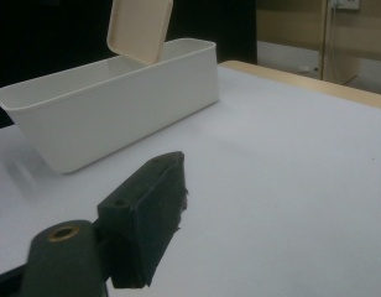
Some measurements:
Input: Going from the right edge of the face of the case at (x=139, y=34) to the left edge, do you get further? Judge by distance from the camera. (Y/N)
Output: Y
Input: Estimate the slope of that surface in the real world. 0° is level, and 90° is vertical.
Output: 61°.
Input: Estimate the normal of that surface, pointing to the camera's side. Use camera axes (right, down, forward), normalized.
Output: [-0.62, 0.10, -0.78]
